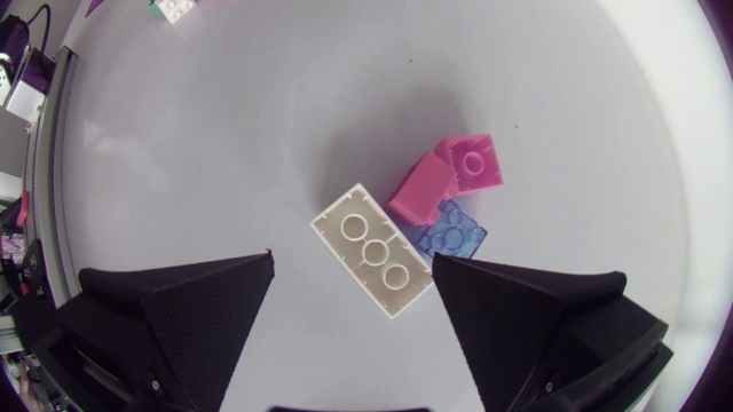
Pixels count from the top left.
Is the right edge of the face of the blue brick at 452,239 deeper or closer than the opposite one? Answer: Deeper.
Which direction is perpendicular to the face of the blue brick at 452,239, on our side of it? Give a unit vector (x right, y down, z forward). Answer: x=0.10, y=-0.06, z=-0.99
